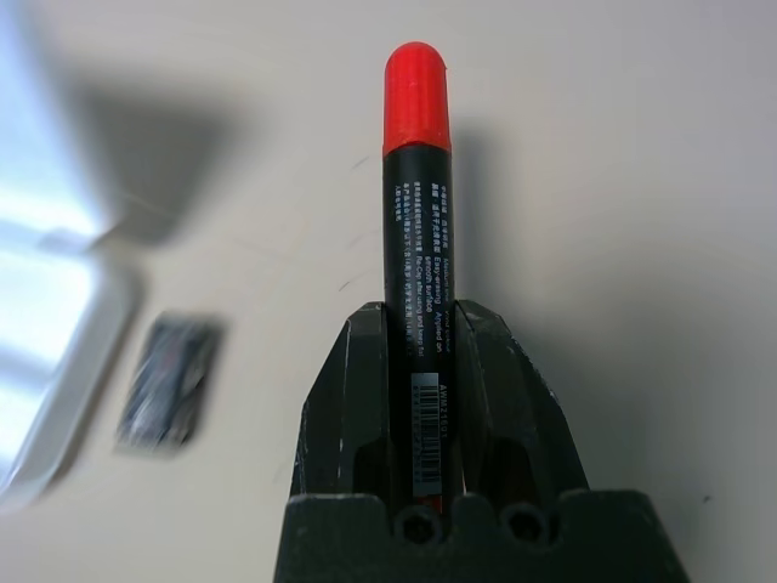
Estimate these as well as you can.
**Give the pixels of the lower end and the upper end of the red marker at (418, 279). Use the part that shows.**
(424, 510) and (412, 43)

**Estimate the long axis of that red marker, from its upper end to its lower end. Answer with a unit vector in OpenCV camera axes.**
[0.01, 0.98, -0.19]

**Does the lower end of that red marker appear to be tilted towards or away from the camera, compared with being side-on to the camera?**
towards

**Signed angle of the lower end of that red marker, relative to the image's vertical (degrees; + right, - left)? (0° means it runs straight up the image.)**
1

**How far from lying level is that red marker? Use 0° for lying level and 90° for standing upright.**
6 degrees

